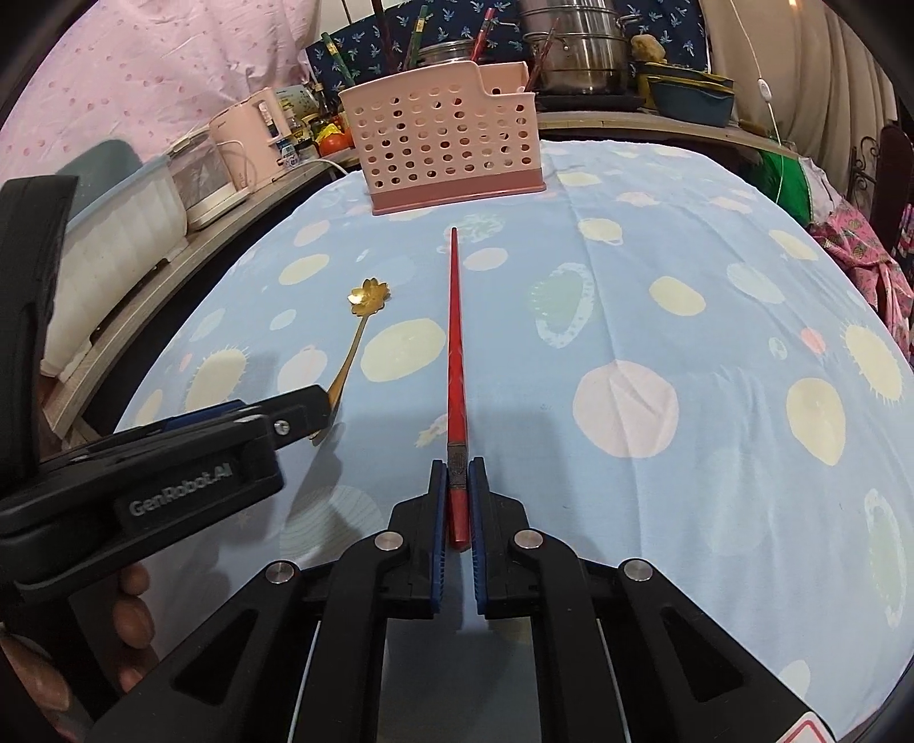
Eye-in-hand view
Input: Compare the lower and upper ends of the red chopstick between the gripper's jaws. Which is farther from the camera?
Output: upper
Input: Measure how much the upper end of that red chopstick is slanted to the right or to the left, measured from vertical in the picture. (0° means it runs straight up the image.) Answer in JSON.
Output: {"direction": "left", "degrees": 1}
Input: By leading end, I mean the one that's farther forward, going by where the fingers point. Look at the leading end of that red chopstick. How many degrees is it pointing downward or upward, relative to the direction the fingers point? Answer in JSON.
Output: {"direction": "up", "degrees": 31}
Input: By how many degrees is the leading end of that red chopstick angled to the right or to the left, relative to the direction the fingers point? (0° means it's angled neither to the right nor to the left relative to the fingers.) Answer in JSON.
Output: {"direction": "left", "degrees": 1}
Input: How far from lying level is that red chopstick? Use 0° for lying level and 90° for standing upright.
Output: 2 degrees
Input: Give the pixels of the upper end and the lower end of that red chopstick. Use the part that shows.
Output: [453, 227] and [459, 551]
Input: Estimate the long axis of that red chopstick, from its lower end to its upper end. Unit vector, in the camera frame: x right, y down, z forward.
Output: [-0.01, -0.69, 0.72]
